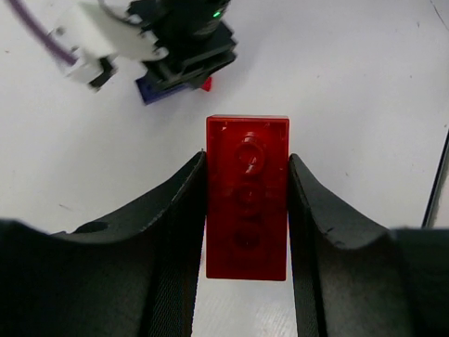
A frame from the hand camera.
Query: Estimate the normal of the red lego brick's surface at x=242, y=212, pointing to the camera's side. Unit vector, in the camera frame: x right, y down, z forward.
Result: (-0.01, 0.10, -1.00)
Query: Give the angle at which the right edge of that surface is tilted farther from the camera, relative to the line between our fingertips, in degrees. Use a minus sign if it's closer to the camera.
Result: 5
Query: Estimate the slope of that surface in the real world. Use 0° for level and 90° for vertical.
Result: 19°.
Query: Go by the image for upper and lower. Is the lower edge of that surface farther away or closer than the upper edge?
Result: Farther away.
